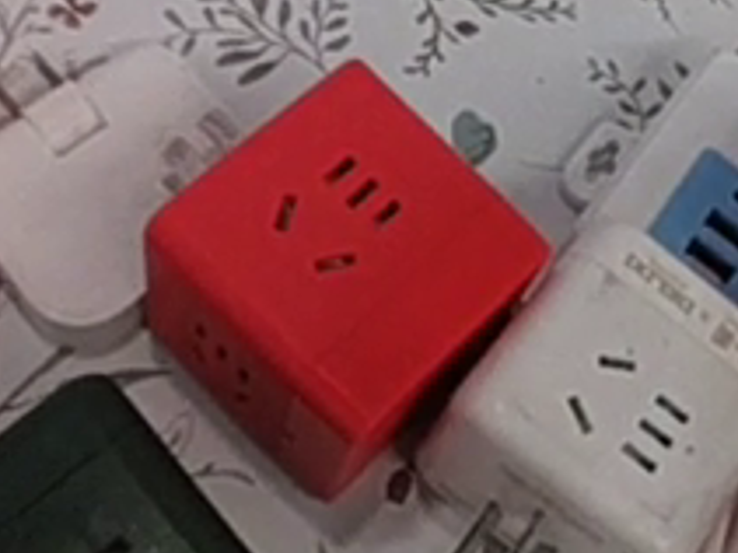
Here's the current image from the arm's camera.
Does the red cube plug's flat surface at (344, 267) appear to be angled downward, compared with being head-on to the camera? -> Nope
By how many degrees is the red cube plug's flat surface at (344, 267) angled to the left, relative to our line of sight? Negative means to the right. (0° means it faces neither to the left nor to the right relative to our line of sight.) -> -8
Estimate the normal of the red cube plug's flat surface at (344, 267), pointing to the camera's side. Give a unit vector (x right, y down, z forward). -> x=0.15, y=-0.38, z=-0.91
